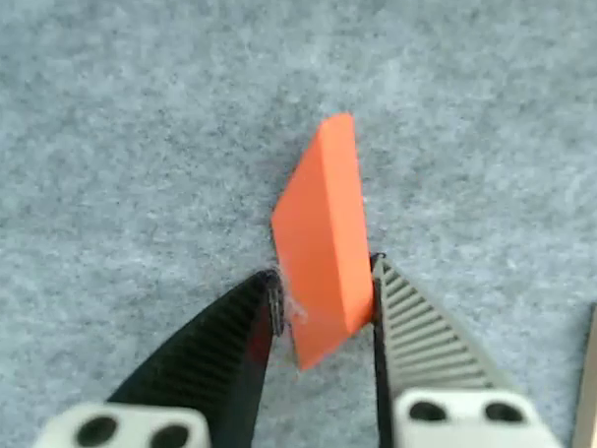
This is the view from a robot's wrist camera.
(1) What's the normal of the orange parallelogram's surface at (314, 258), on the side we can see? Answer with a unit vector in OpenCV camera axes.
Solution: x=-0.73, y=0.38, z=-0.57
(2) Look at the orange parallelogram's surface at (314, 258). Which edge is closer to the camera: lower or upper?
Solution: Upper
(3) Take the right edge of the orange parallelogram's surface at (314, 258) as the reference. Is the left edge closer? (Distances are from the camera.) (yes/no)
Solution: No
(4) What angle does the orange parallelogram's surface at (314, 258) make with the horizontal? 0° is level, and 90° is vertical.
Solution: 46 degrees
